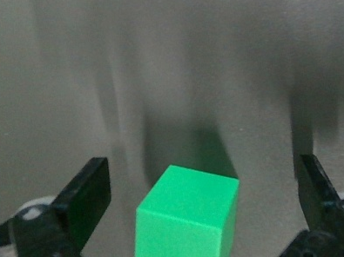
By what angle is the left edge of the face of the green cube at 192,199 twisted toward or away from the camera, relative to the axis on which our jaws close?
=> toward the camera by 7 degrees
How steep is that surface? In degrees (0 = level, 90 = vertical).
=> 87 degrees
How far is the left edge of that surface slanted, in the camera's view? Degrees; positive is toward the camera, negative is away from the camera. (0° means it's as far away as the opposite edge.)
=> 5
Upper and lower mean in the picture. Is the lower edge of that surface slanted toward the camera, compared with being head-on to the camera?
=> yes
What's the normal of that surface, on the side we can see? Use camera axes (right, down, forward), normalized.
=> (0.04, -0.88, -0.47)
